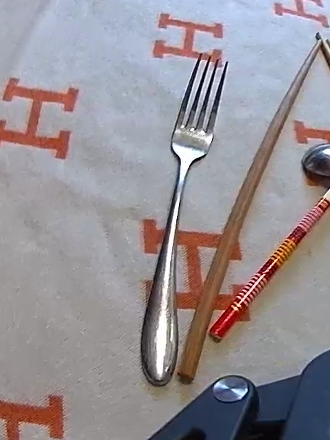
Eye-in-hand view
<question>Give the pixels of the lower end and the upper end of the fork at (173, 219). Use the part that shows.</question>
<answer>(157, 386) and (215, 56)</answer>
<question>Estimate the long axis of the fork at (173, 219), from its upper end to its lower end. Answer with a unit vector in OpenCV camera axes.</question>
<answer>(-0.19, 0.86, -0.47)</answer>
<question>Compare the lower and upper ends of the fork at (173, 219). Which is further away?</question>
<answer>upper</answer>
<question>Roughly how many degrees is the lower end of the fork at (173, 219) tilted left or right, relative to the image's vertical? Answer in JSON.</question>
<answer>{"direction": "left", "degrees": 10}</answer>
